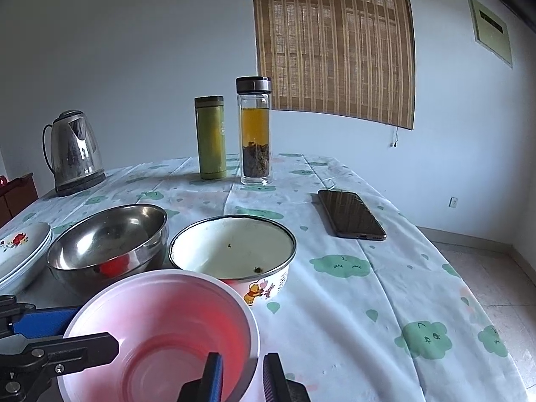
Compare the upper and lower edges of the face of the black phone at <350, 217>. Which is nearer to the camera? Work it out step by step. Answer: Normal (right, down, forward): [0.01, -0.93, -0.37]
Result: lower
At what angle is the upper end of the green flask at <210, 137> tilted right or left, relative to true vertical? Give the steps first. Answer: Ends: upper <206, 96>; lower <214, 179>
Axis, lower to upper (right, down, forward): [-0.01, -0.94, -0.33]
Up: [0.02, -0.93, -0.36]
Result: left by 1°
